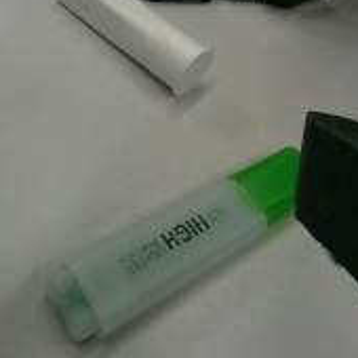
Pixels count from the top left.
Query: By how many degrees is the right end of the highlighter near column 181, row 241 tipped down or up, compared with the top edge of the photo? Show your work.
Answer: Ends: right column 307, row 165; left column 56, row 317
Result: 31 deg up
